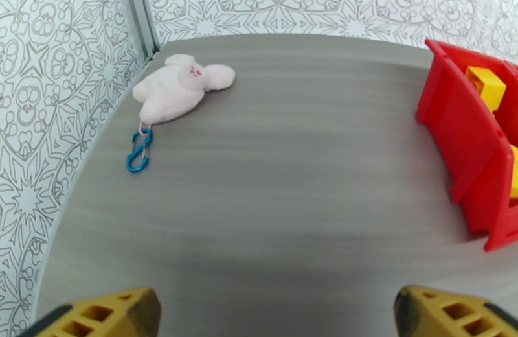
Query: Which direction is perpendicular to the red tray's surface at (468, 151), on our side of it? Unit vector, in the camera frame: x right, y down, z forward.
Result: [-0.98, 0.07, 0.17]
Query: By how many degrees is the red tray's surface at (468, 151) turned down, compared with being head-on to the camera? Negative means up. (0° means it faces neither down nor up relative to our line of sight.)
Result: 4
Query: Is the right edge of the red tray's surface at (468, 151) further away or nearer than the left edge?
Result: Nearer
